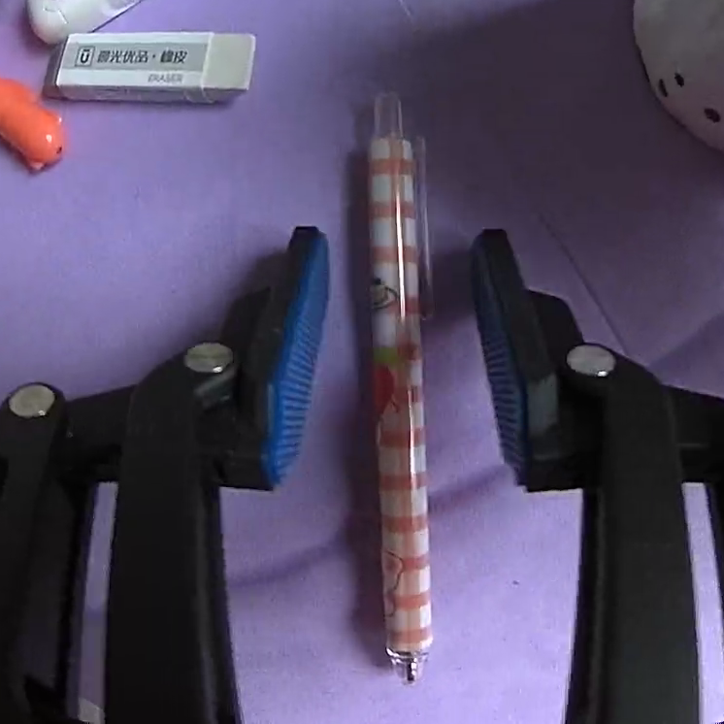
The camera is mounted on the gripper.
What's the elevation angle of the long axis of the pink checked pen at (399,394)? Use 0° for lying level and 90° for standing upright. 1°
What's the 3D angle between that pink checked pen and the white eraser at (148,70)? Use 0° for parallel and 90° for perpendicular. 87°
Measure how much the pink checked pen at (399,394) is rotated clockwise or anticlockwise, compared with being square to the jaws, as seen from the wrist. anticlockwise by 2°
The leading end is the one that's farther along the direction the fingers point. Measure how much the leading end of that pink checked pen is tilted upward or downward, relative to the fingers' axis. upward by 50°
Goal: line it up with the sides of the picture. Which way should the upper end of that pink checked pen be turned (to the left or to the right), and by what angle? turn it to the right by 2°
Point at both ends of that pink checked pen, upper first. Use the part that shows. (392,95) and (409,682)
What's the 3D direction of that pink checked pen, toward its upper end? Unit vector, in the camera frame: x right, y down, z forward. (-0.01, -1.00, -0.02)
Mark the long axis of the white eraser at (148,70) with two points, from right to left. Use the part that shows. (256,71) and (42,69)
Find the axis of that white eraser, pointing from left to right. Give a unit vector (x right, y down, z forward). (1.00, 0.04, -0.07)
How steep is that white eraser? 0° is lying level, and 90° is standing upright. 1°
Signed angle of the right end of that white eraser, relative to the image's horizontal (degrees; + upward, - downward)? 0
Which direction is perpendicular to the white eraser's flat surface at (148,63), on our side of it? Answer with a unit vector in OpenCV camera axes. (-0.06, 0.06, -1.00)
